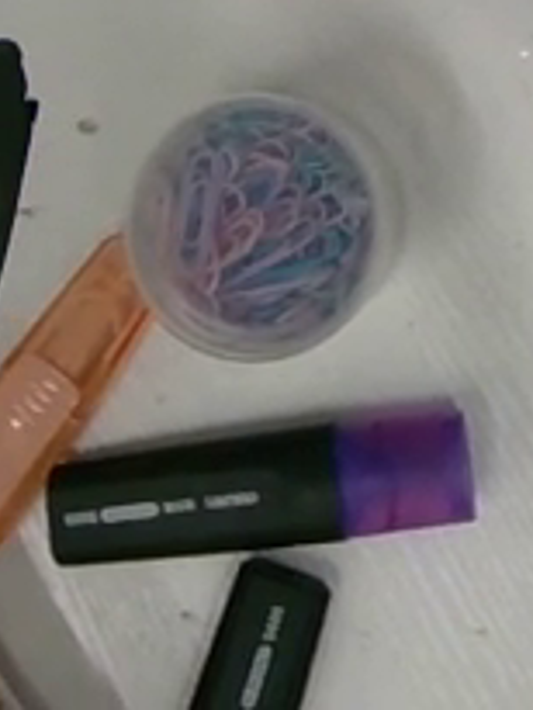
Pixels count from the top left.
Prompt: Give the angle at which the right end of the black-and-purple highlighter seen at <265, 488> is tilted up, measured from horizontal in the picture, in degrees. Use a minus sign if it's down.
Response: 8

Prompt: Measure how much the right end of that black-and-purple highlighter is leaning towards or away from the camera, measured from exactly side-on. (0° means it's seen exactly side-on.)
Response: 13 degrees towards the camera

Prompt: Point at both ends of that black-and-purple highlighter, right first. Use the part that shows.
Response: <473, 457> and <47, 519>

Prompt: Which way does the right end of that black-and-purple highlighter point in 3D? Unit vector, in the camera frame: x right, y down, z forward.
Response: (0.97, -0.12, -0.22)

